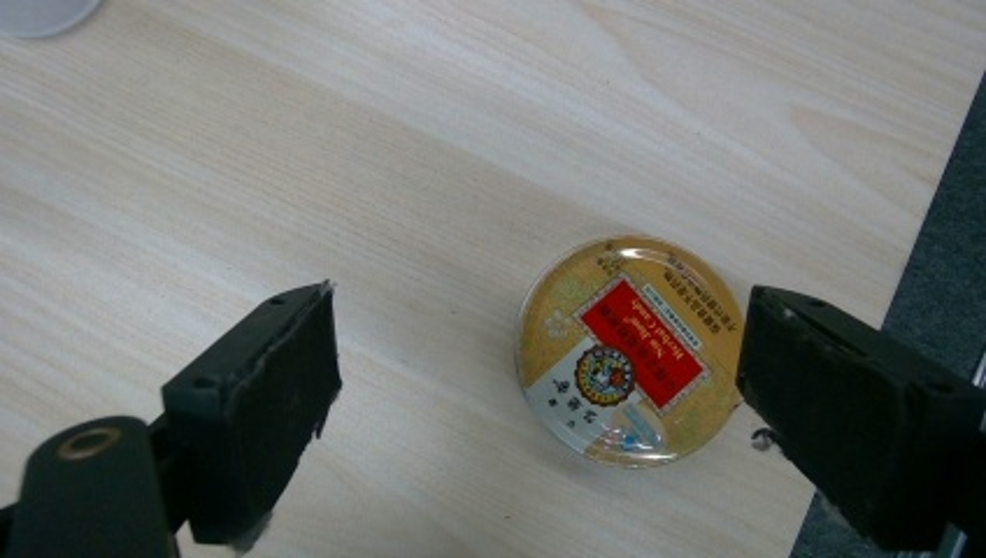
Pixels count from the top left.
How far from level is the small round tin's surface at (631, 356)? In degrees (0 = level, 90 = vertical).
1 degree

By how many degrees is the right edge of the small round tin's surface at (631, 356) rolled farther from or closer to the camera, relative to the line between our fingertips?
farther from the camera by 1 degree

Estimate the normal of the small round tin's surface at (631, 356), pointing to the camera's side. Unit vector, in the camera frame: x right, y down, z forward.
[0.02, -0.08, -1.00]

